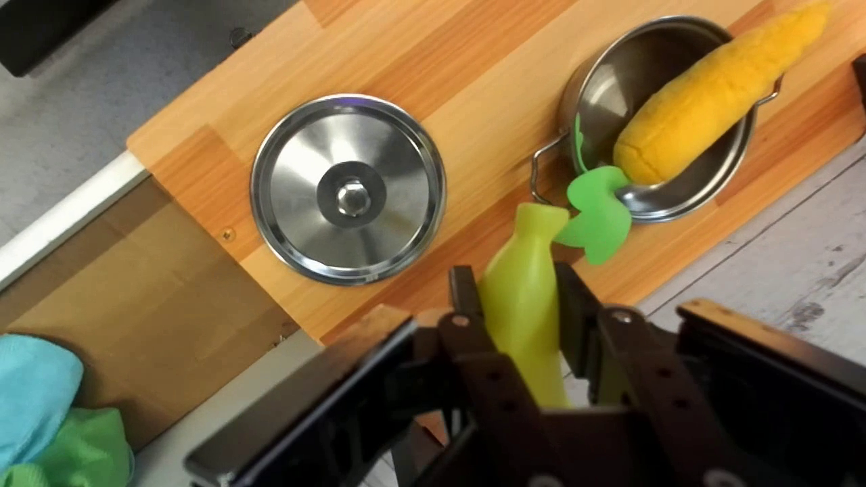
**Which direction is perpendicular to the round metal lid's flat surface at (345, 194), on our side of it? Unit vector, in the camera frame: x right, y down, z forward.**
(0.19, 0.30, -0.94)

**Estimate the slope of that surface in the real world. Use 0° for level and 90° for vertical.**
1°

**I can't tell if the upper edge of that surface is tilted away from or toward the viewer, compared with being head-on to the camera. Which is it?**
Toward

